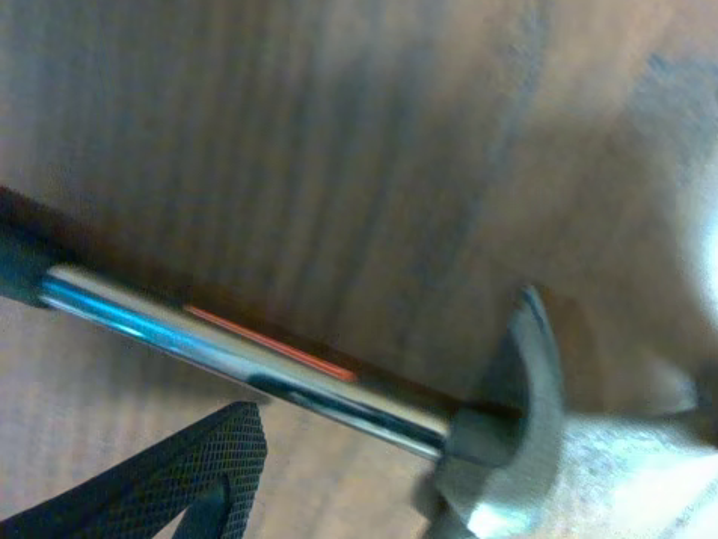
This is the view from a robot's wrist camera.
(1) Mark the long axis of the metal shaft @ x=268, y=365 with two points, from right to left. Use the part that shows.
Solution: x=447, y=436 and x=44, y=276
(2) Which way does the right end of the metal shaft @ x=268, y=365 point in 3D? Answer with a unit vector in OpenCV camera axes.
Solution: x=0.91, y=0.38, z=-0.18
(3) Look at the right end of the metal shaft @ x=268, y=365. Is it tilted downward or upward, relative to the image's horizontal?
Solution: down
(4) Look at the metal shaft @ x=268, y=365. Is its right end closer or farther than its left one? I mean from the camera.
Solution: closer
